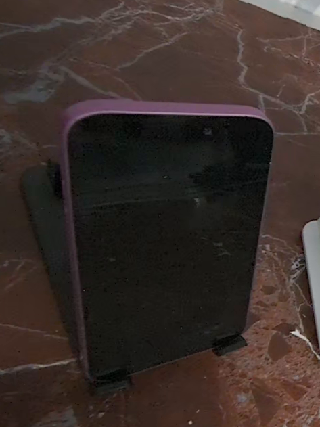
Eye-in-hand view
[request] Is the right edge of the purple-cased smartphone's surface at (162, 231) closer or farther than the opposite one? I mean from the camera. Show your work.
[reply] Normal (right, down, forward): x=0.25, y=0.61, z=-0.75
Result: Farther
